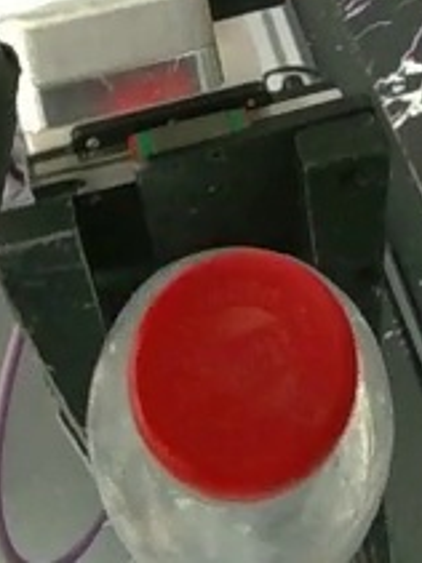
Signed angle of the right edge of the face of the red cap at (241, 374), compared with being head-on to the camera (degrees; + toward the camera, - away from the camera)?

8

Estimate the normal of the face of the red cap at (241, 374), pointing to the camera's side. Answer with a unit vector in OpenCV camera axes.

[-0.17, -0.10, -0.98]

